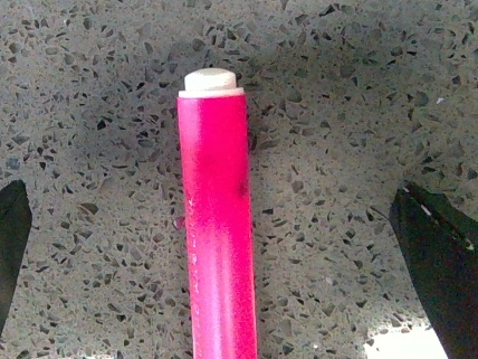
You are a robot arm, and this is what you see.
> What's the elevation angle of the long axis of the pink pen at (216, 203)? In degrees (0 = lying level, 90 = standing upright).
1 degree
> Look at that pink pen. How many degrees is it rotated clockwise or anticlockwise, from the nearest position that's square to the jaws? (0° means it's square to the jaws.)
anticlockwise by 5 degrees
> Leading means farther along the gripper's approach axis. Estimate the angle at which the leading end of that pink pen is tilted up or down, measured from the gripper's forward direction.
up by 64 degrees
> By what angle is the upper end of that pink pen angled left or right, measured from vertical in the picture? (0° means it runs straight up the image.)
left by 3 degrees
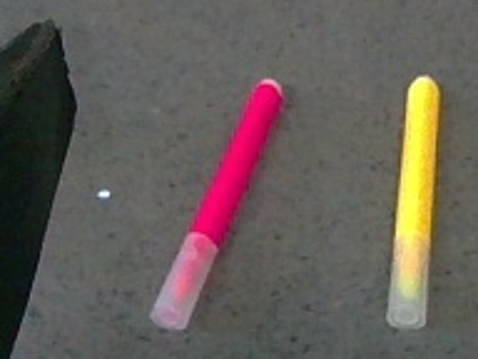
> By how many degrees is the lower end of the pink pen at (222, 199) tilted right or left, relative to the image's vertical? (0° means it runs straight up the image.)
left by 24 degrees
